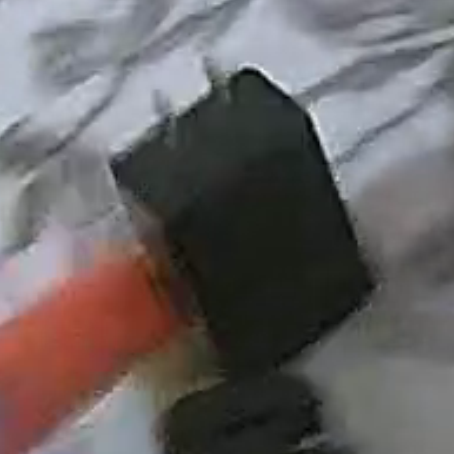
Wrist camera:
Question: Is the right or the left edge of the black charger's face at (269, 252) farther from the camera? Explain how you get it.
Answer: Normal (right, down, forward): [0.31, 0.44, -0.84]
Result: Right

